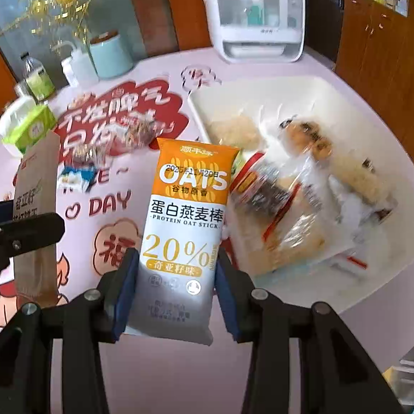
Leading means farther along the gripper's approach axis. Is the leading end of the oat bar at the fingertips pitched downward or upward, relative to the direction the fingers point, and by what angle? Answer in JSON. {"direction": "up", "degrees": 60}
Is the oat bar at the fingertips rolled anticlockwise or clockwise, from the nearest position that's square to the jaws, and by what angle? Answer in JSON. {"direction": "clockwise", "degrees": 12}
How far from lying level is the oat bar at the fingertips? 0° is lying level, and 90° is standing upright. 14°.
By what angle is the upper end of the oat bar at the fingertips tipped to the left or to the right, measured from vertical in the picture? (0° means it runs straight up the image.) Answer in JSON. {"direction": "right", "degrees": 10}
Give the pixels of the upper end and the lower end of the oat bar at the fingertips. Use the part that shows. (199, 141) and (163, 341)
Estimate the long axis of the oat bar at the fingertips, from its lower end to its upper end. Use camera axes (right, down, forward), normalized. x=0.14, y=-0.96, z=0.24
